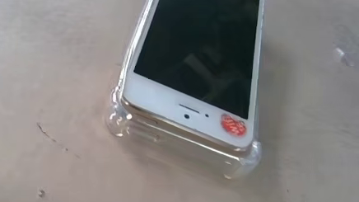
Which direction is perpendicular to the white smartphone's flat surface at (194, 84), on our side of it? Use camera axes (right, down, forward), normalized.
x=0.39, y=-0.60, z=-0.70
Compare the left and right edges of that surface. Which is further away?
Right.
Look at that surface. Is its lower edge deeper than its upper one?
No.
